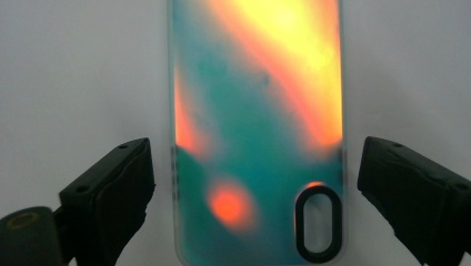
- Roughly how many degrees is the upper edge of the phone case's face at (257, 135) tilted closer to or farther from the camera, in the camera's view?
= 1° closer
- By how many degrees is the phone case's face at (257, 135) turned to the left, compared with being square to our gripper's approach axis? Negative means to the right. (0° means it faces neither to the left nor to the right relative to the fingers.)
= 1
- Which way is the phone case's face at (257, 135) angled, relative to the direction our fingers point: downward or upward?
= up
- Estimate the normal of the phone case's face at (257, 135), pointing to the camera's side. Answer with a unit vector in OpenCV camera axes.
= x=-0.01, y=0.01, z=-1.00
